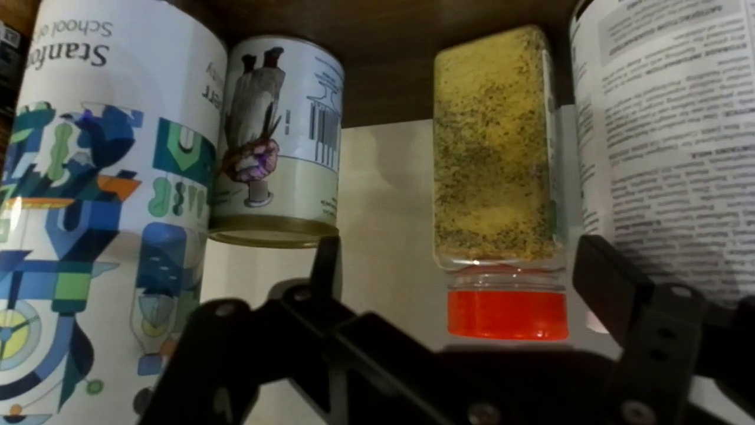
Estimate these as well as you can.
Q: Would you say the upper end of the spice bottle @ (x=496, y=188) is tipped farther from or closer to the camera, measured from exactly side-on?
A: farther
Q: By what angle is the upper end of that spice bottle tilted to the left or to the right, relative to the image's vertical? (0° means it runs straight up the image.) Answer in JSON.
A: {"direction": "left", "degrees": 3}
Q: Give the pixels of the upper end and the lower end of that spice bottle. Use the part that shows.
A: (x=489, y=32) and (x=504, y=338)
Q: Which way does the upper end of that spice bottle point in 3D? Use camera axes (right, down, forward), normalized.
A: (0.01, -0.98, 0.20)
